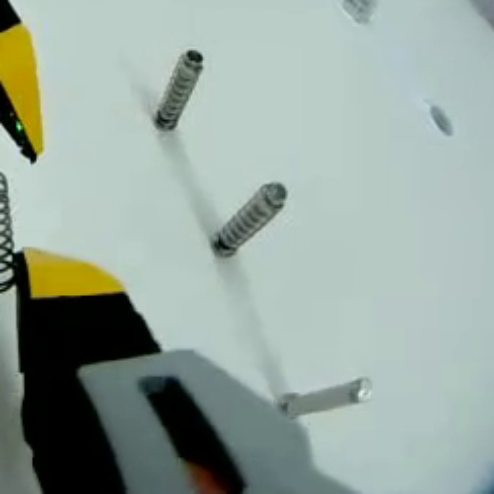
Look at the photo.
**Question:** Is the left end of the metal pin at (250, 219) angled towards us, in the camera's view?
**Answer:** No

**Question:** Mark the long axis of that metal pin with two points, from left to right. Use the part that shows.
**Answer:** (215, 251) and (282, 185)

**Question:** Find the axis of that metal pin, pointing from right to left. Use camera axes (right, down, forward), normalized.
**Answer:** [-0.48, 0.39, 0.79]

